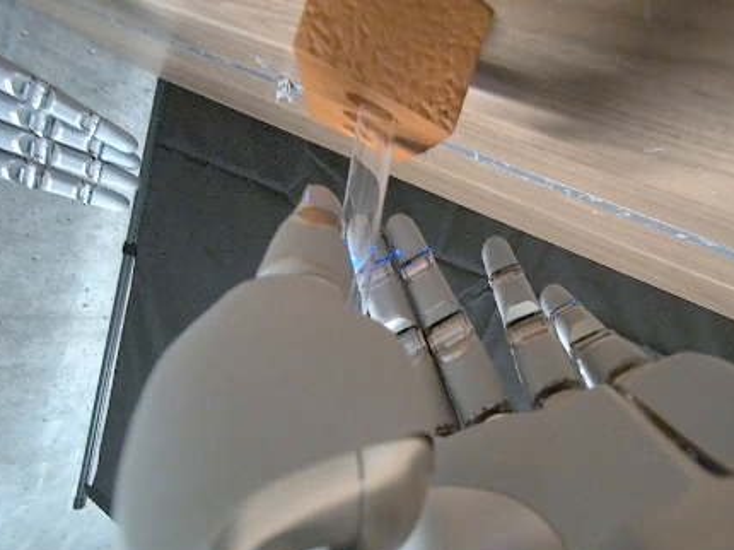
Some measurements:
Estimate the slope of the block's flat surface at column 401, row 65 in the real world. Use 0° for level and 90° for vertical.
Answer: 89 degrees
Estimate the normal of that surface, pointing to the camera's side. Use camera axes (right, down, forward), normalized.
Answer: x=0.07, y=0.13, z=-0.99
